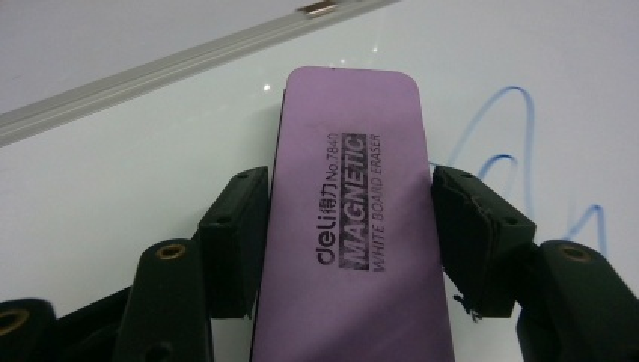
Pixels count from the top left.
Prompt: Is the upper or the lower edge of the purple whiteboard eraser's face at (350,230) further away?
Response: the upper edge

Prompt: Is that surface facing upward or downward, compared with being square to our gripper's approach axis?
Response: upward

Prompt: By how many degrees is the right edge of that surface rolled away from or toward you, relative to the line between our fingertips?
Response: 2° away from me

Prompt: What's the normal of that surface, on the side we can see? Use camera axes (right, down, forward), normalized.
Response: [0.04, -0.46, -0.89]

